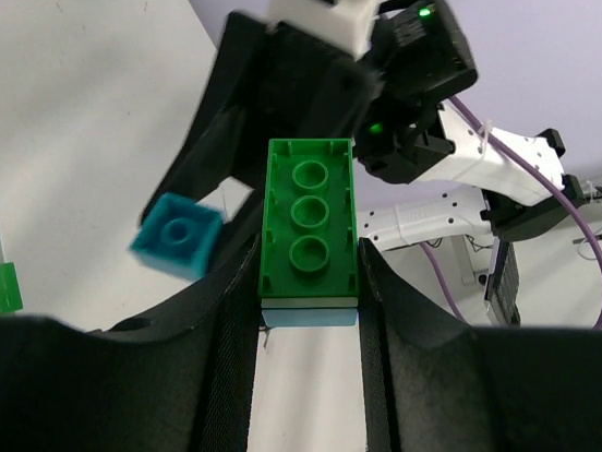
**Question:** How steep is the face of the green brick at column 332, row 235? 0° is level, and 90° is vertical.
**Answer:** 65 deg

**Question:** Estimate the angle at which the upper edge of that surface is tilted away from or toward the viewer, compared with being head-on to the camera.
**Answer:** away by 35 deg

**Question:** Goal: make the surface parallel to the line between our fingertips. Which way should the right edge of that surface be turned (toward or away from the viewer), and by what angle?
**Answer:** turn it toward the viewer by 1 deg

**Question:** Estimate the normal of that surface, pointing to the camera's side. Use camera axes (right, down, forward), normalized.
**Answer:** [-0.03, -0.59, -0.81]

